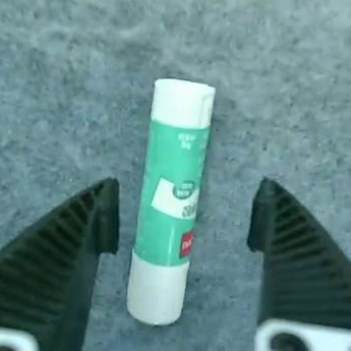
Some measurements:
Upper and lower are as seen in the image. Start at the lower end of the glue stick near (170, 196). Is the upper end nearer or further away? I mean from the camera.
Nearer.
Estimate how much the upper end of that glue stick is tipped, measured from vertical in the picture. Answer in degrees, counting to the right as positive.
8
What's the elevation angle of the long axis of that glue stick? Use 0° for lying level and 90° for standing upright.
6 degrees.
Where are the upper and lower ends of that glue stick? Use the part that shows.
(187, 80) and (151, 324)
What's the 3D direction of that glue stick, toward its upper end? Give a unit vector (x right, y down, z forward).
x=0.14, y=-0.92, z=-0.38
